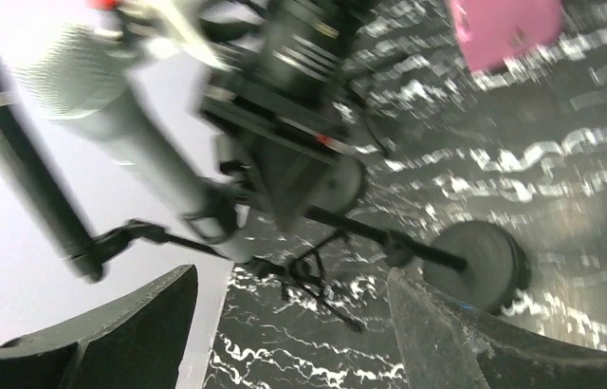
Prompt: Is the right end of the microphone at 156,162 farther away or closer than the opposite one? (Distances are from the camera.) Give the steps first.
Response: Ends: right 253,256; left 29,39
Axis, left to right (right, down, forward): (0.29, 0.52, 0.80)
Result: farther away

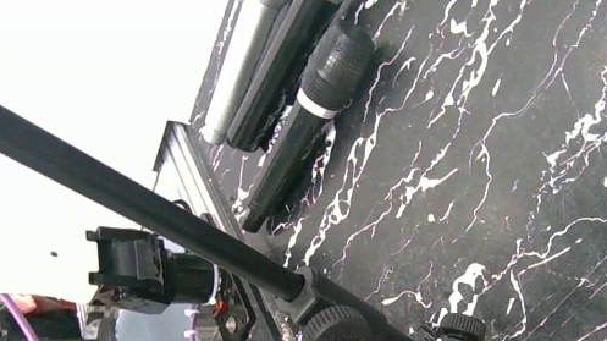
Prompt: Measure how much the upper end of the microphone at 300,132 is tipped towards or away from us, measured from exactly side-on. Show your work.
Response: Ends: upper 359,26; lower 247,231
Axis, lower to upper (right, down, forward): (0.43, -0.70, -0.57)
Result: towards us by 33°

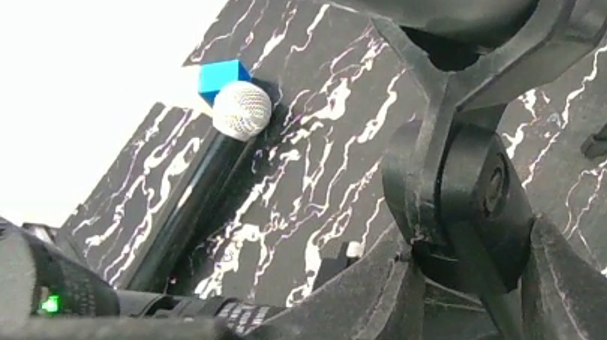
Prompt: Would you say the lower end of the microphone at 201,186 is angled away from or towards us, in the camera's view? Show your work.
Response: Ends: lower 139,294; upper 259,87
Axis, upper to lower (right, down, forward): (-0.48, 0.87, 0.14)
Result: away from us

